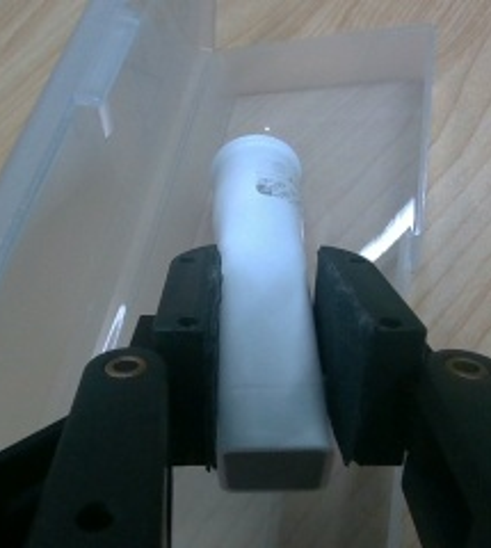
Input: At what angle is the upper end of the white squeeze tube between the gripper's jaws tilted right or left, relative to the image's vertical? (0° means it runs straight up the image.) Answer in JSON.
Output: {"direction": "left", "degrees": 3}
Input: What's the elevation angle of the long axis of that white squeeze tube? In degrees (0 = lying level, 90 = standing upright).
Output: 1 deg
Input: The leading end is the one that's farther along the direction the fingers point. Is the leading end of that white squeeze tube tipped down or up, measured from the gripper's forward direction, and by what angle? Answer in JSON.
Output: {"direction": "up", "degrees": 41}
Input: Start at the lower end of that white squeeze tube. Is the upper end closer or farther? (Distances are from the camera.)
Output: farther
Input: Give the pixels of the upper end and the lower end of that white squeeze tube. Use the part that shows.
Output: 255,135 and 275,489
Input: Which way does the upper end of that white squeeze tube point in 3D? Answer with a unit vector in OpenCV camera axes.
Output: [-0.03, -0.86, 0.51]
